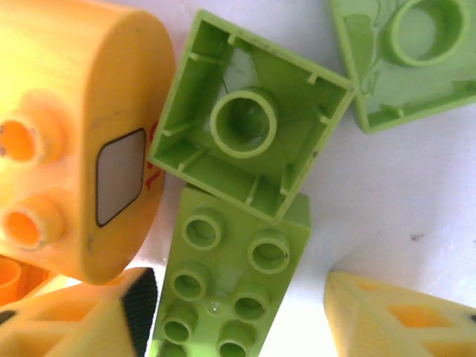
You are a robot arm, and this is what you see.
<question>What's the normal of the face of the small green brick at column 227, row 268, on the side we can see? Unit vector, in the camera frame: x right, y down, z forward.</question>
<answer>[-0.19, 0.35, -0.92]</answer>
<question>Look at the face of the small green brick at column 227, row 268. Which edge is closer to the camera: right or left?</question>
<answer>Right</answer>
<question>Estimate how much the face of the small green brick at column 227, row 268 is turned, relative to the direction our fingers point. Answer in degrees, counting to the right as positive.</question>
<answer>-11</answer>
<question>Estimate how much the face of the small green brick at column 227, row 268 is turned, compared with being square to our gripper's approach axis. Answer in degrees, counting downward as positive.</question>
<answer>-6</answer>
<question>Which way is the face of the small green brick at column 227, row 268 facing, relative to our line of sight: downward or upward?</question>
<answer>Down</answer>
